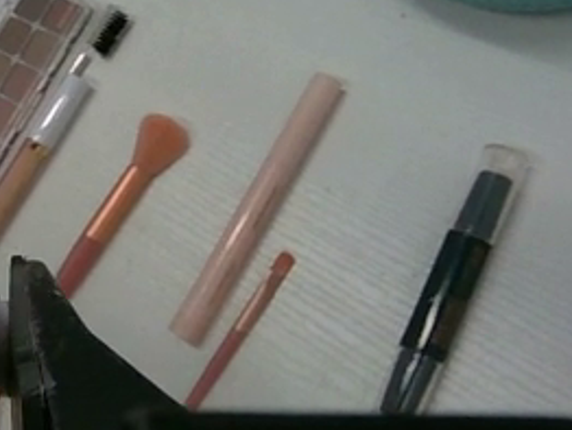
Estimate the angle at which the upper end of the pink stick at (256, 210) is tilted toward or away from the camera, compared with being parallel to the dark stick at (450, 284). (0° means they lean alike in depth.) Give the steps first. Ends: upper (333, 77); lower (181, 339)
Axis, lower to upper (right, down, forward): (0.49, -0.87, 0.12)
Other ends: upper (508, 149); lower (392, 417)
Other axis, lower to upper: (0.40, -0.91, 0.14)
Result: toward by 2 degrees
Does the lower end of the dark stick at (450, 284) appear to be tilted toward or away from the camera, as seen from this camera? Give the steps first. Ends: lower (392, 417); upper (508, 149)
Axis, upper to lower (right, down, forward): (-0.40, 0.91, -0.14)
Result: toward
